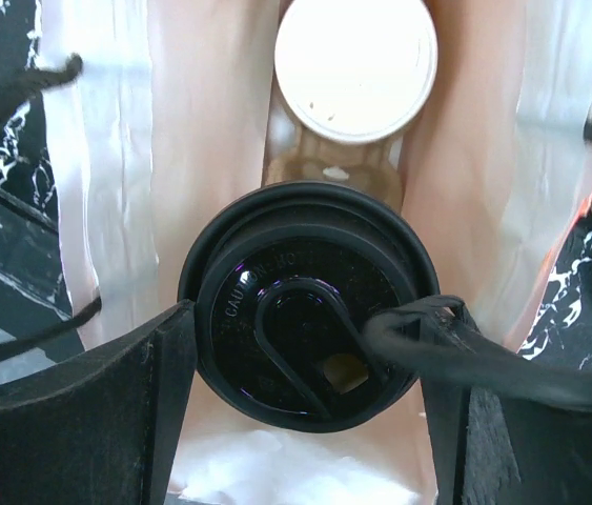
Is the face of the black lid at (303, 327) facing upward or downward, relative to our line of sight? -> down
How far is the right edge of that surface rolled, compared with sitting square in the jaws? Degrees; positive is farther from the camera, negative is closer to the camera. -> 0
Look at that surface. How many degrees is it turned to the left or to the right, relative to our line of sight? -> left by 2 degrees
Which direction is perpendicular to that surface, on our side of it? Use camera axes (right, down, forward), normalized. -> [-0.05, 0.30, -0.95]
